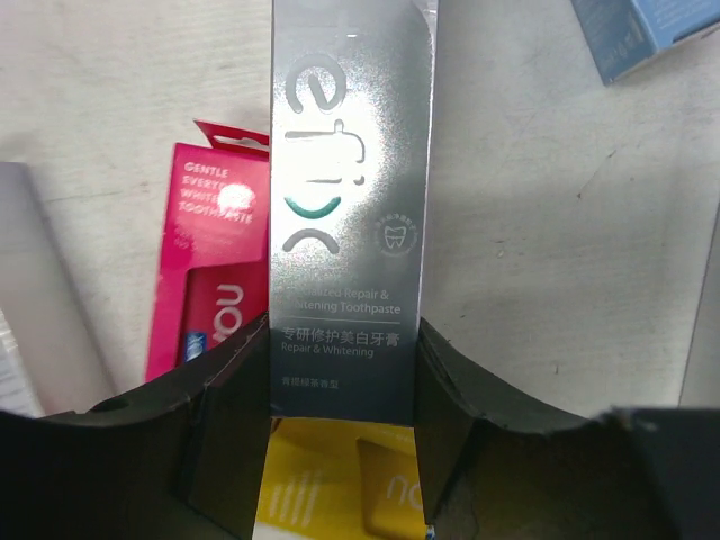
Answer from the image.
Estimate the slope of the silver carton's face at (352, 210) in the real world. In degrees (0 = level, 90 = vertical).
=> 2 degrees
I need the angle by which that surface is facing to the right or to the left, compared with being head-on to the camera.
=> 7 degrees to the left
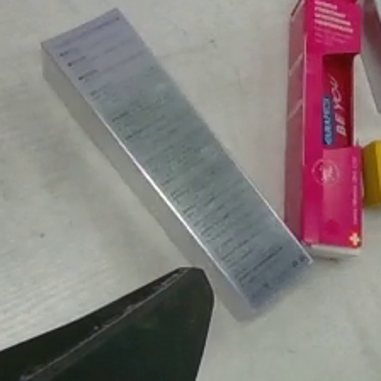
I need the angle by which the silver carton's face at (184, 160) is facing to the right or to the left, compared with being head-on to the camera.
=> 9 degrees to the right
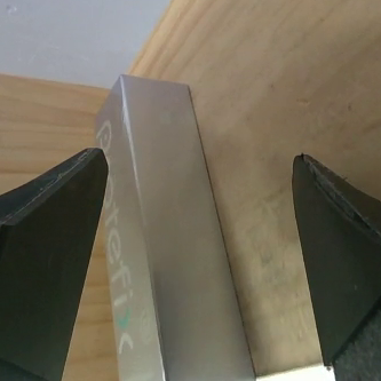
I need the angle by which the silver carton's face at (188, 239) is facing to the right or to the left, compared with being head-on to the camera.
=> 27 degrees to the right
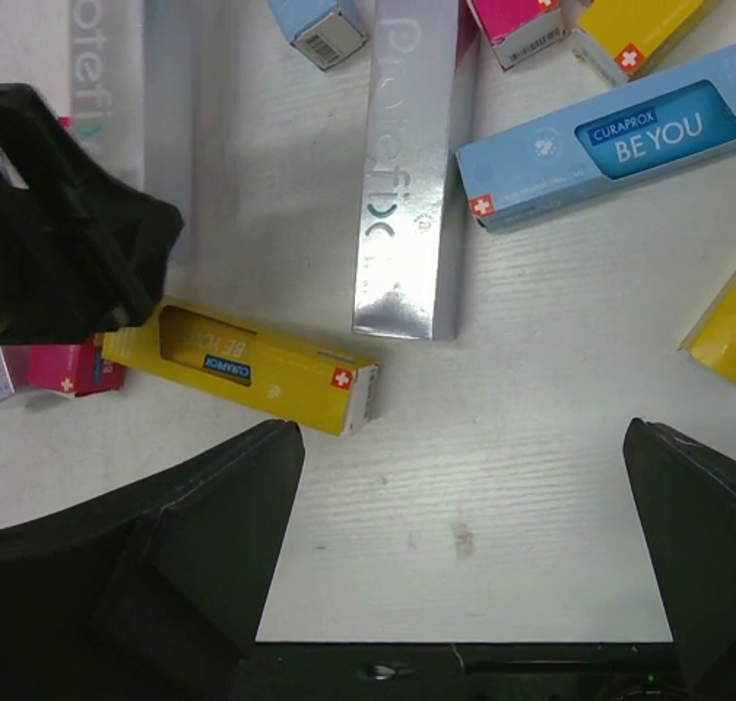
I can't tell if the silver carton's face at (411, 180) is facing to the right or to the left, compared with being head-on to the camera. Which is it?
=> to the left
